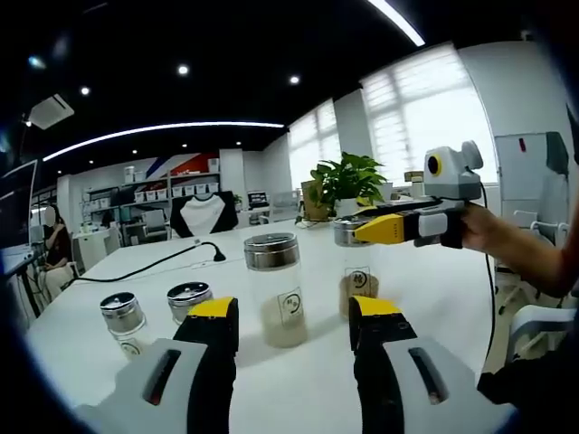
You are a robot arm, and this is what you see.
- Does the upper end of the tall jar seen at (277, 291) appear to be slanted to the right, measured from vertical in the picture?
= No.
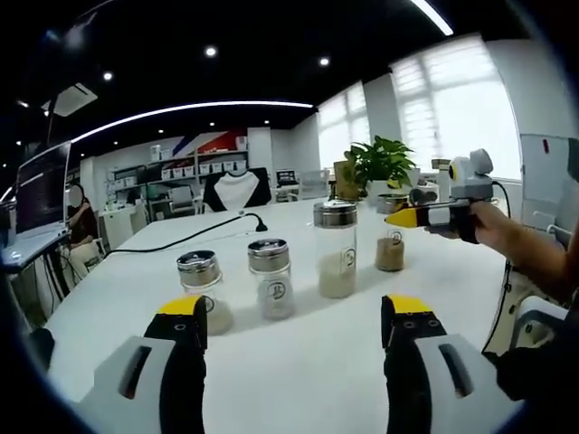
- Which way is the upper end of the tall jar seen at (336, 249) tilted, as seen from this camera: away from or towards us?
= Towards us.
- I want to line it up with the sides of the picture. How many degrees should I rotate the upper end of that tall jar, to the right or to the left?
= Turn it 1 degree to the left.
